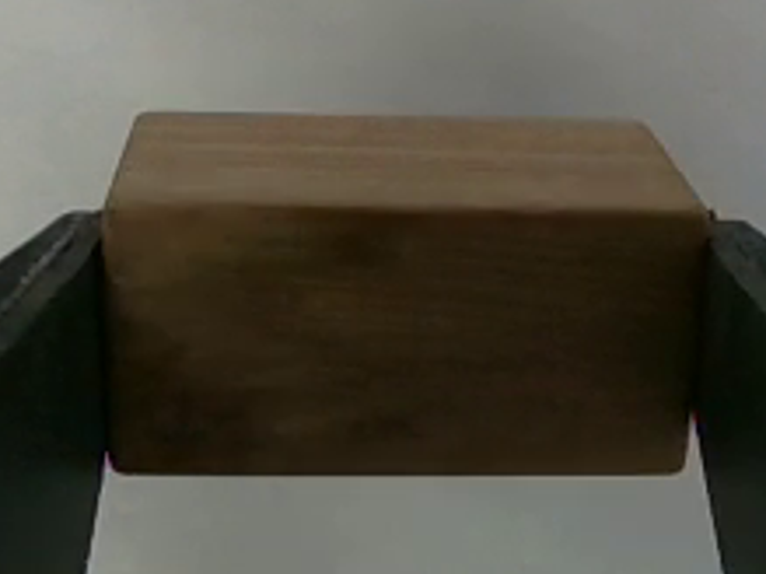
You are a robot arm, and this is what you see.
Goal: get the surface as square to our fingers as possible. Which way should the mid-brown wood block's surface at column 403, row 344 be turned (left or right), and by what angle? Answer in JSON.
{"turn": "left", "degrees": 8}

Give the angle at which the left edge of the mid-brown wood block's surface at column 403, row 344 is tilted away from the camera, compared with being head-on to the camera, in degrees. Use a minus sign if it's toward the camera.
-7

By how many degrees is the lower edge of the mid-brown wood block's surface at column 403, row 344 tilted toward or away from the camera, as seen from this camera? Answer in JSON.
{"direction": "away", "degrees": 29}

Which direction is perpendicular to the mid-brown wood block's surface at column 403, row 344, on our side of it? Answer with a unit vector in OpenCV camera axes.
x=0.09, y=0.45, z=-0.89

